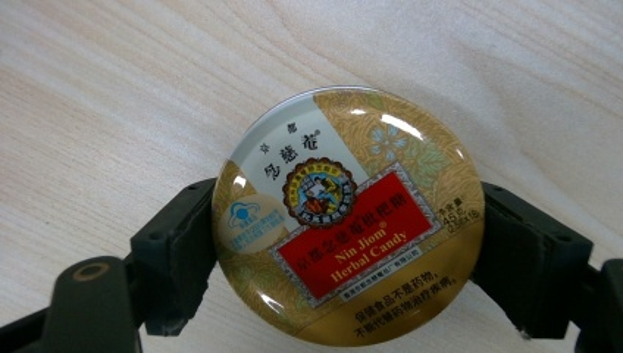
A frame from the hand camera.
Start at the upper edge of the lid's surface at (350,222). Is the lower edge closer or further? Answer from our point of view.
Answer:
further
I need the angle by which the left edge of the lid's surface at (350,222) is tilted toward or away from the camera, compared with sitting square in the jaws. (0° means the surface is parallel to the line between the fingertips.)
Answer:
2° away from the camera
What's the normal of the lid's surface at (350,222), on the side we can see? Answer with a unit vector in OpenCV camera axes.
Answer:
(-0.03, 0.20, -0.98)
